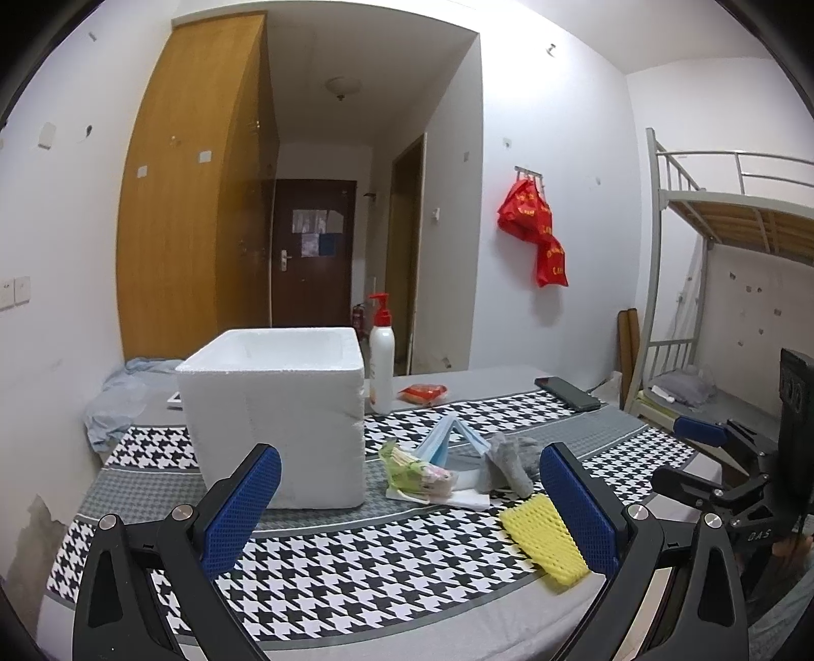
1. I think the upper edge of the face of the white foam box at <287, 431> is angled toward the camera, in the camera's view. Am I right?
Yes.
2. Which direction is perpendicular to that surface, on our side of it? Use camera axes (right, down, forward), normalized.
(0.24, 0.21, -0.95)
